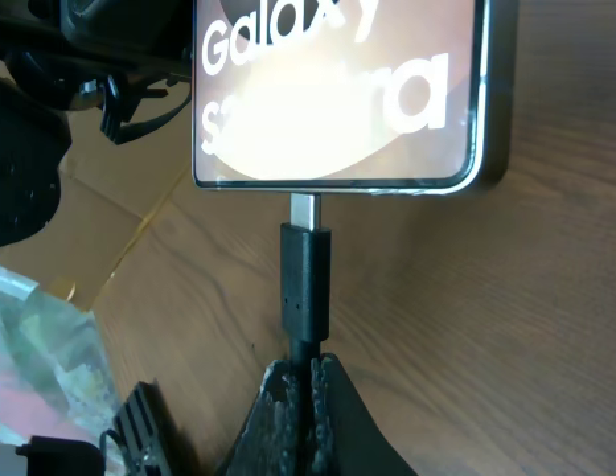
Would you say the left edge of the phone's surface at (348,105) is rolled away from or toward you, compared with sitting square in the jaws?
Away from me.

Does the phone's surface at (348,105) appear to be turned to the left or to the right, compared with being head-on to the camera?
To the left.

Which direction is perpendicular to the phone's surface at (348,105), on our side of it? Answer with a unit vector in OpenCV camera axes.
x=-0.69, y=0.04, z=-0.72

